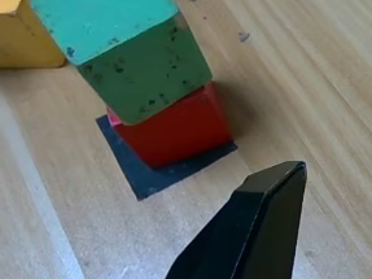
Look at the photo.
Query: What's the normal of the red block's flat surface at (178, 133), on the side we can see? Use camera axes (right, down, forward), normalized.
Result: (0.26, 0.76, -0.60)
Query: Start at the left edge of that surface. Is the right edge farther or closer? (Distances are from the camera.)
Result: Farther
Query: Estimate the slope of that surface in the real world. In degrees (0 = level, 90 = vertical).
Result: 90°
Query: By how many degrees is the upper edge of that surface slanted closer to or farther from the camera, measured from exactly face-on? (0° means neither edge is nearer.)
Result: Closer by 51°
